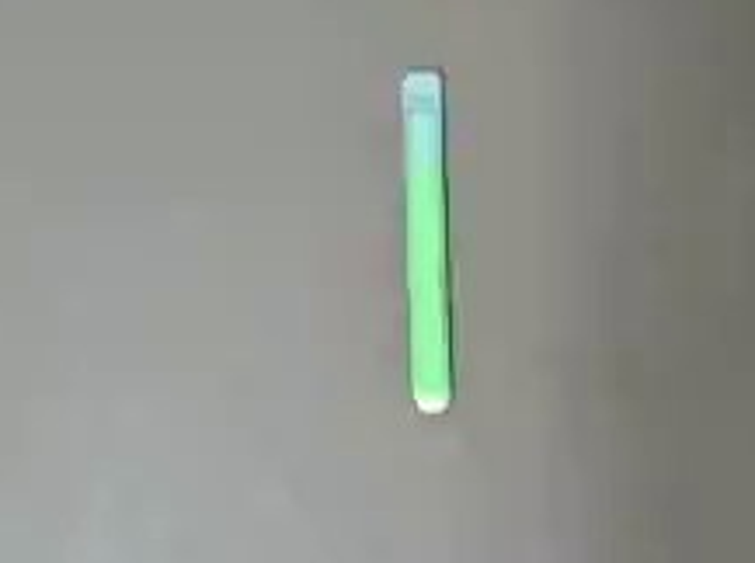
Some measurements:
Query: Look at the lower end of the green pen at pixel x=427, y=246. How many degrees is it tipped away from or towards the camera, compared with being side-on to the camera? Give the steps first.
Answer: Ends: lower x=431, y=412; upper x=422, y=70
Axis, upper to lower (right, down, forward): (0.03, 1.00, -0.04)
Result: 4° towards
